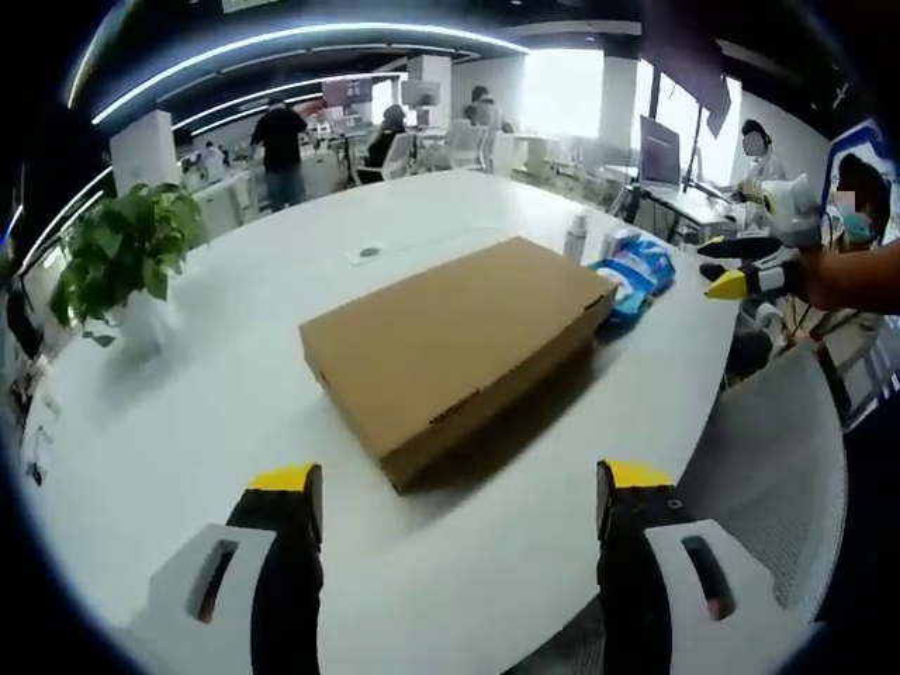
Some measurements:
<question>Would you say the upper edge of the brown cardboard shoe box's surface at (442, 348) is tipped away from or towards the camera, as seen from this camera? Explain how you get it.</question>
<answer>Normal (right, down, forward): [-0.02, -0.73, -0.68]
Result: away</answer>
